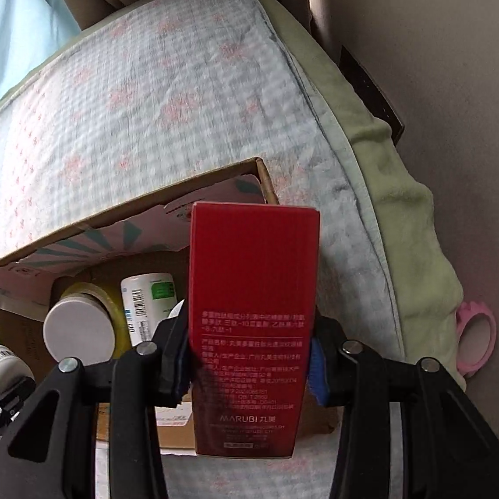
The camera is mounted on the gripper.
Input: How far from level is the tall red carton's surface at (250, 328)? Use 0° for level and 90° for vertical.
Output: 15 degrees.
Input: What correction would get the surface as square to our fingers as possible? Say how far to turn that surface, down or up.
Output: Turn it down by 16 degrees.
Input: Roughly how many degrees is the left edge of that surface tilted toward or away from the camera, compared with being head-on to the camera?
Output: Toward the camera by 2 degrees.
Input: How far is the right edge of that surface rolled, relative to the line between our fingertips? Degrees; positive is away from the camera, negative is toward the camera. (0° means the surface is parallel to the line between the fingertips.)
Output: 1
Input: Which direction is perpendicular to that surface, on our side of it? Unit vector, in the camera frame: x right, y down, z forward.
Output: (0.03, 0.05, -1.00)
